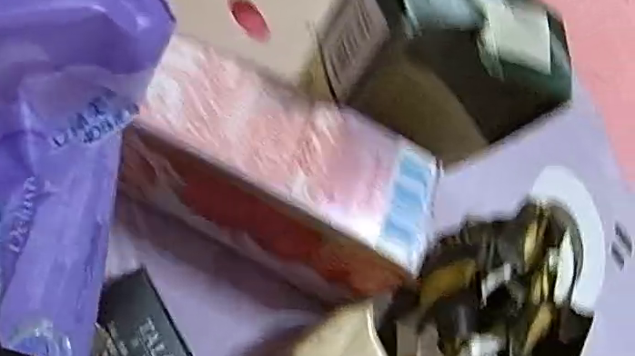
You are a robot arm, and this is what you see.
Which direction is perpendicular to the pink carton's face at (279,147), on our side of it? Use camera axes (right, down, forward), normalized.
[0.32, -0.39, -0.87]

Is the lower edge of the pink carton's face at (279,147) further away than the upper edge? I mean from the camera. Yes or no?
no

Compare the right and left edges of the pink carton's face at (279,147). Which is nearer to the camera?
the left edge

